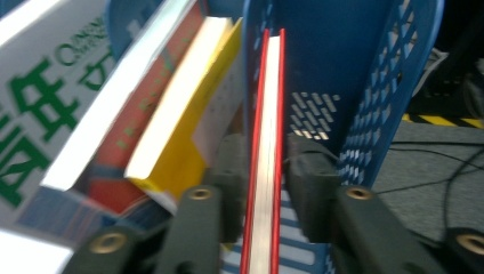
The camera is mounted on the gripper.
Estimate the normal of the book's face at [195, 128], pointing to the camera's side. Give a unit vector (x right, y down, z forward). [0.93, 0.19, -0.31]
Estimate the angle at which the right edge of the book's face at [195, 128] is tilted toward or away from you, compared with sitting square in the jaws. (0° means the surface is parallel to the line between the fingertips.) away from me by 68 degrees
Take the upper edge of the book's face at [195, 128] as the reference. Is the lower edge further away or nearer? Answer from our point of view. further away
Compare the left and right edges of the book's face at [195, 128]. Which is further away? the right edge
